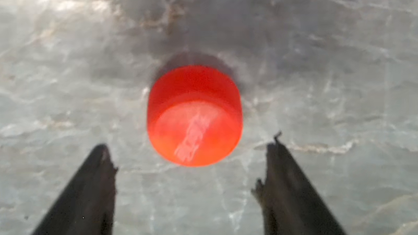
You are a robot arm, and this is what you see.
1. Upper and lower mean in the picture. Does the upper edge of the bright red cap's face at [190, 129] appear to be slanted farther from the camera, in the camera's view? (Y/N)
N
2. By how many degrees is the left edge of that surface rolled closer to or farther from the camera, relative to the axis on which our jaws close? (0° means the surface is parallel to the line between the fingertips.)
1° closer to the camera.
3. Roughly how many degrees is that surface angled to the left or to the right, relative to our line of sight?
1° to the right.
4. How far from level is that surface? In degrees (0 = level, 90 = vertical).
7°.
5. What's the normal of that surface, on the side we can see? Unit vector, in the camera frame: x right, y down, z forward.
[0.06, 0.65, -0.76]
